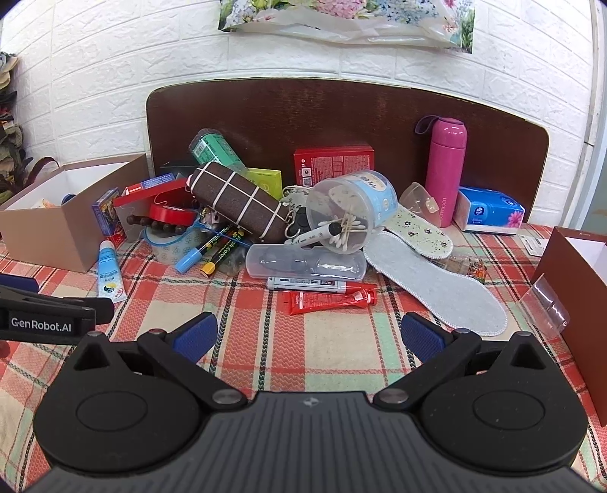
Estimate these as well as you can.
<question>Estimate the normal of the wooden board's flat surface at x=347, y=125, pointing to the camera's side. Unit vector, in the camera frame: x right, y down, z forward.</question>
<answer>x=-0.06, y=0.51, z=-0.86</answer>
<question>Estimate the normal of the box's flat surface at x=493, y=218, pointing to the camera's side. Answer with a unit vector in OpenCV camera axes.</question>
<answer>x=-0.05, y=0.52, z=-0.86</answer>
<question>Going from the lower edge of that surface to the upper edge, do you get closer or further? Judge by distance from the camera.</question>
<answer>closer</answer>
